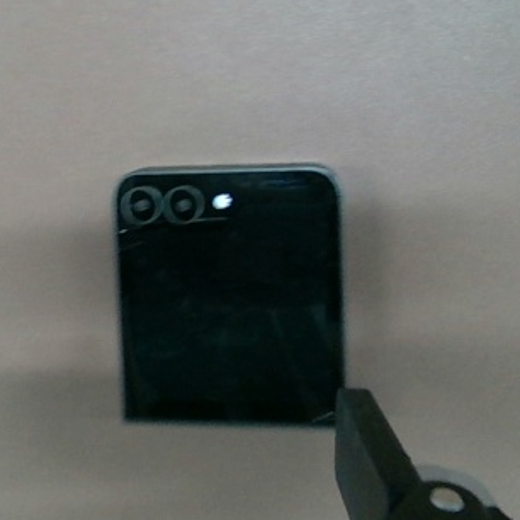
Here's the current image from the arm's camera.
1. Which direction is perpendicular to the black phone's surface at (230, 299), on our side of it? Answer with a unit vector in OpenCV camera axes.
x=-0.04, y=0.23, z=-0.97
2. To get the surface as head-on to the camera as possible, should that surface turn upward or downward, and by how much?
turn it 17 degrees upward
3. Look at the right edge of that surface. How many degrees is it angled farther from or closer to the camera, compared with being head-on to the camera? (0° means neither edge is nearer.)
5 degrees closer to the camera
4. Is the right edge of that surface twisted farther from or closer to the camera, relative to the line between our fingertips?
closer to the camera
